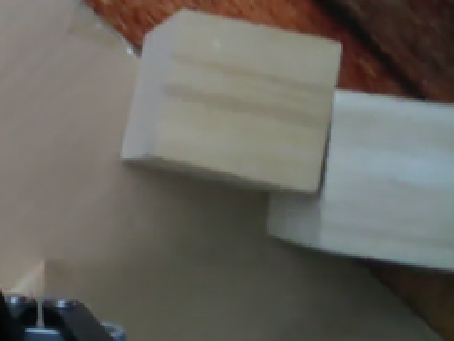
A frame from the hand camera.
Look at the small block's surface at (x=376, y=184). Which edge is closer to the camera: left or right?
Left.
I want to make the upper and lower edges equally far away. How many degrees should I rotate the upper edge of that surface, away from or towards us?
Turn it away from us by 3 degrees.
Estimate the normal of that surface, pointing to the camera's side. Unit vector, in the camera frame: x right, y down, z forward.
[0.27, 0.03, -0.96]
